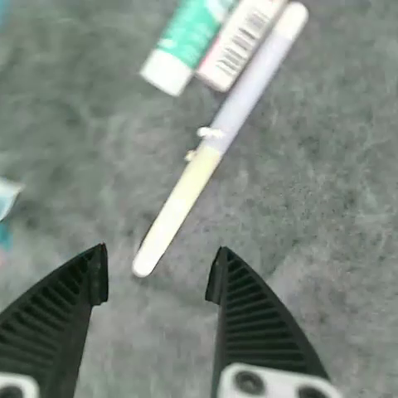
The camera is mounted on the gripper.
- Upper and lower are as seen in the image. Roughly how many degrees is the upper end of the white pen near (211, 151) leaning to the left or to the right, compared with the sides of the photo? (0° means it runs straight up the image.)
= 31° right.
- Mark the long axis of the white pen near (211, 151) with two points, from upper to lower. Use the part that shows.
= (301, 3) and (135, 275)
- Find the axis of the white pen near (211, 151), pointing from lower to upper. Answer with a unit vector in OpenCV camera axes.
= [0.52, -0.85, -0.05]
